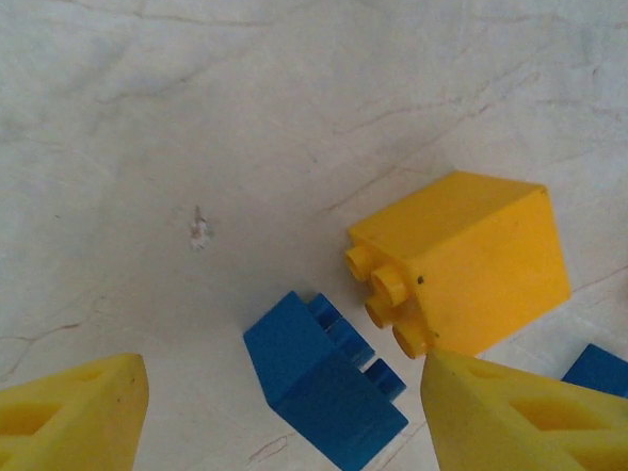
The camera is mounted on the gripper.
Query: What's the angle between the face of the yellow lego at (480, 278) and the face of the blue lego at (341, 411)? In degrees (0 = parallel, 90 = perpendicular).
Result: 1°
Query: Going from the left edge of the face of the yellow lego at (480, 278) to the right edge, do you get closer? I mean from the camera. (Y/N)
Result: N
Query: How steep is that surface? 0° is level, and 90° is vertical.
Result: 2°
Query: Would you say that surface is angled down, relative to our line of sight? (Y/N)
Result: Y
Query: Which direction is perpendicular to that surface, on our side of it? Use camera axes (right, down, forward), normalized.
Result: x=0.30, y=0.23, z=-0.92
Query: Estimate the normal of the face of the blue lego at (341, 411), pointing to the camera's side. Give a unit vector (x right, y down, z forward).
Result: x=0.33, y=0.24, z=-0.91
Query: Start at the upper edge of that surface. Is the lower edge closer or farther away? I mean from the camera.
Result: farther away
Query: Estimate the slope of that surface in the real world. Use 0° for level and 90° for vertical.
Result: 1°
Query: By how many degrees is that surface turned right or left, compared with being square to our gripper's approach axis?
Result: right by 15°
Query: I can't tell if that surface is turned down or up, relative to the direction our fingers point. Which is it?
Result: up
